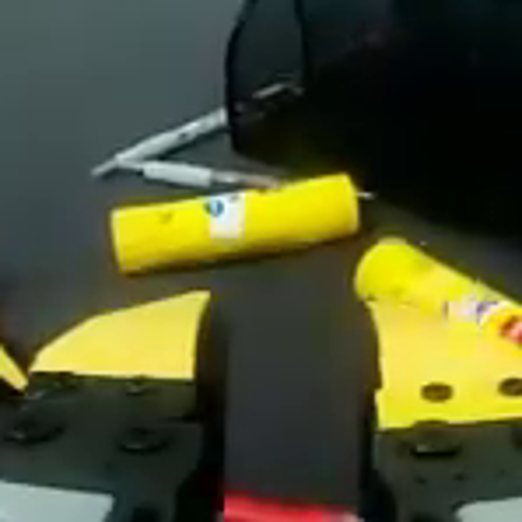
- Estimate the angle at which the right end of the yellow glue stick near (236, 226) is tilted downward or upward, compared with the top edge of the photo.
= 10 deg up
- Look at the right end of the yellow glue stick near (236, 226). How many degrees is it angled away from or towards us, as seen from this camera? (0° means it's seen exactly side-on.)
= 2 deg away
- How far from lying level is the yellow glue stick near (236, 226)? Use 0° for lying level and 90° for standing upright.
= 0 deg
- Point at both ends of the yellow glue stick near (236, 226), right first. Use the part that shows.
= (358, 203) and (114, 244)
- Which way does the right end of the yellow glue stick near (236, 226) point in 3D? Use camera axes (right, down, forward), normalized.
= x=0.98, y=-0.19, z=0.05
